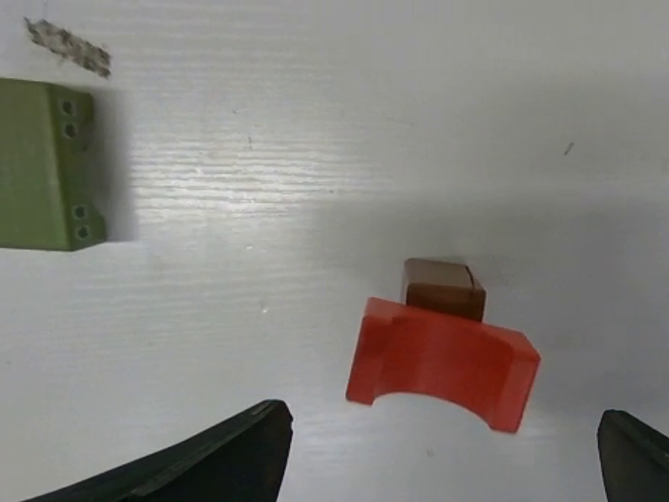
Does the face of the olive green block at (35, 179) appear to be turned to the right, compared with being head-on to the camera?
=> no
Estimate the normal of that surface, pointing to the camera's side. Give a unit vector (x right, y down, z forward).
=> x=-0.09, y=0.14, z=-0.99
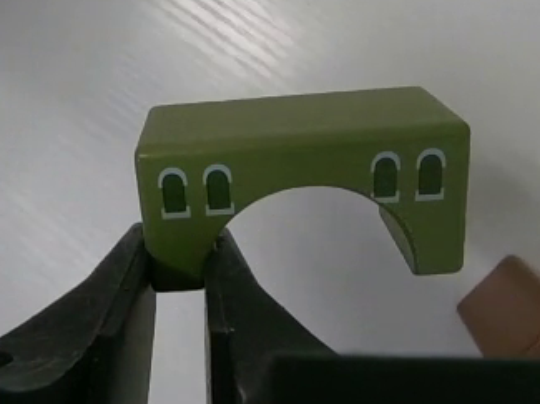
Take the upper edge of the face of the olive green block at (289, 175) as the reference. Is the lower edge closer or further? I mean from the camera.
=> further
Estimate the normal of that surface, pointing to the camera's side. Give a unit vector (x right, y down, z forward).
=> x=0.07, y=0.38, z=-0.92
